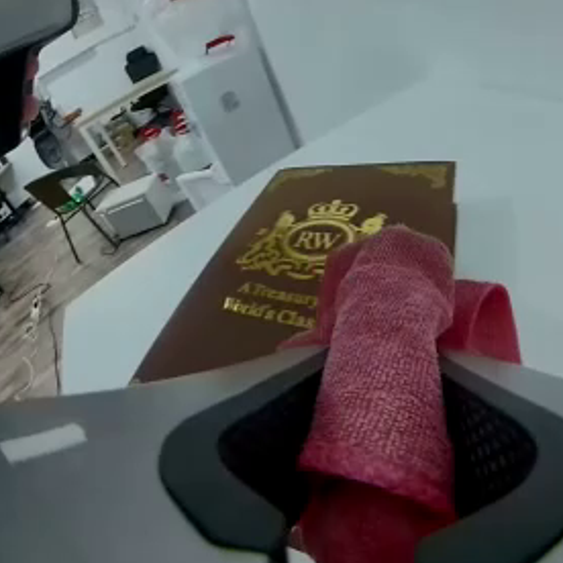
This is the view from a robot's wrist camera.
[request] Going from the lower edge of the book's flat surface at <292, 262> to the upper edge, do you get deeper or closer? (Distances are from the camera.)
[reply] deeper
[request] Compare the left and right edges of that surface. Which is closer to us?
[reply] right
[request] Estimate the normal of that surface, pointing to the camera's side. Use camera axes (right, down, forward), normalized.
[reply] x=-0.43, y=-0.59, z=-0.69
